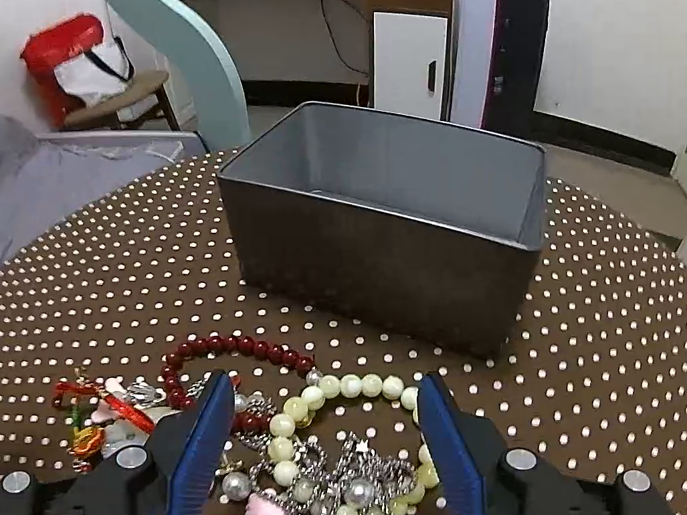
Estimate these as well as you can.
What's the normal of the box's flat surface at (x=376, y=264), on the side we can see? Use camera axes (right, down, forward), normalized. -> x=-0.40, y=0.63, z=-0.67
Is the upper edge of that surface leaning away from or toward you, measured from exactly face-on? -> toward me
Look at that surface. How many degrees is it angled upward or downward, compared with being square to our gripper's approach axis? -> 32° downward
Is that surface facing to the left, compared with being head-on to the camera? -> yes
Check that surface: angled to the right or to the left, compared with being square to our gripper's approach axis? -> to the left
